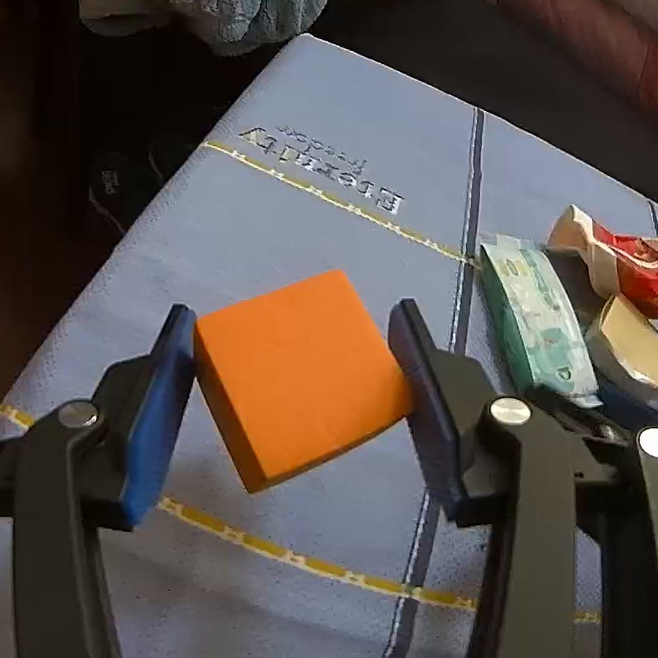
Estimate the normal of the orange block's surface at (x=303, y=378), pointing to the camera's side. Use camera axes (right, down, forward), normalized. [0.18, -0.51, -0.84]
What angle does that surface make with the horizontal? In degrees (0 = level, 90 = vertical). 7 degrees
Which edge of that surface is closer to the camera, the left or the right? The left edge
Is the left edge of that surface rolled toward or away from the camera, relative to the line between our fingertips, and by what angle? Toward the camera by 7 degrees
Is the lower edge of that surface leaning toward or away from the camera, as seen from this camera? Toward the camera
